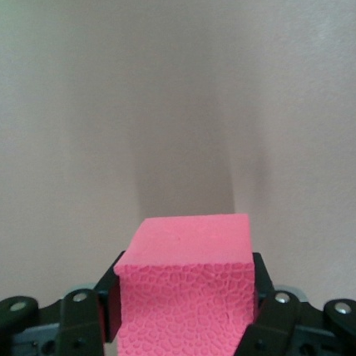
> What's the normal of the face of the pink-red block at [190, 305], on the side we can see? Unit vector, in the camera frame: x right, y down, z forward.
(-0.18, 0.09, -0.98)
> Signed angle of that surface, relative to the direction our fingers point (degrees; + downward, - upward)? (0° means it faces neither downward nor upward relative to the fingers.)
-3
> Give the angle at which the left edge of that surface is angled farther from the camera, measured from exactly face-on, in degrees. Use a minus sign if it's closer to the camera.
9
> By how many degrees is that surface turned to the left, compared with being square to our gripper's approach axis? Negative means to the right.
4
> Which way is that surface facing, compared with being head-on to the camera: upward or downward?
down
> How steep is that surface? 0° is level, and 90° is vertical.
6°
